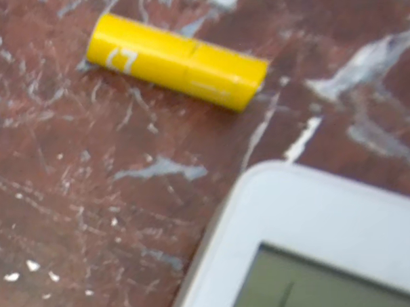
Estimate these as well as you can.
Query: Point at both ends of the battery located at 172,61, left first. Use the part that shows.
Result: 92,34 and 258,90
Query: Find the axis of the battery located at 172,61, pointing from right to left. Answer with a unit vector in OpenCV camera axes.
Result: (-0.89, -0.44, -0.09)
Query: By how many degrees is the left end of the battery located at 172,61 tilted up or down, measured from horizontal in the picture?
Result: 19 deg up
